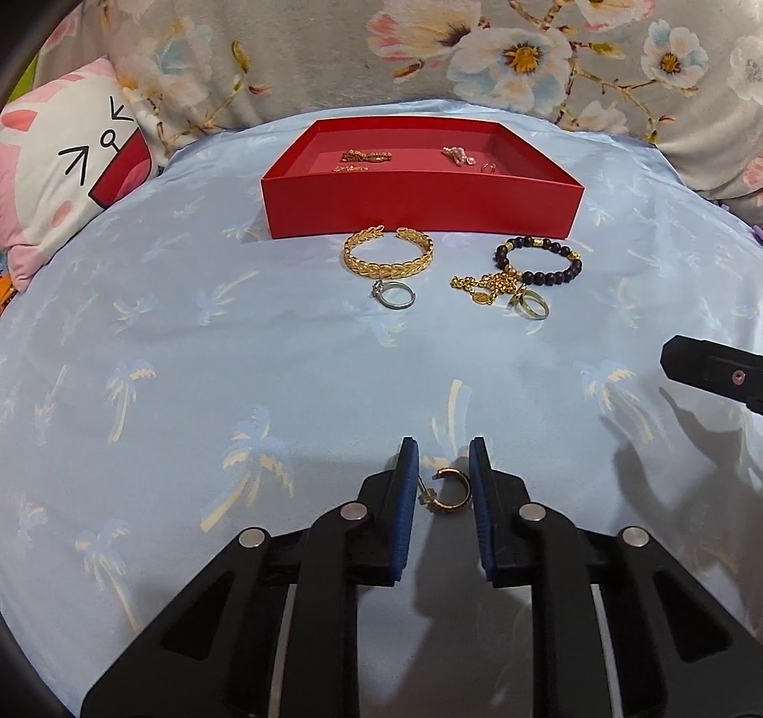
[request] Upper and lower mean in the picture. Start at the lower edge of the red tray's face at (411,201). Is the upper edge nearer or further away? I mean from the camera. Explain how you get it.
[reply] Normal (right, down, forward): [0.03, 0.77, -0.64]
Result: Nearer.
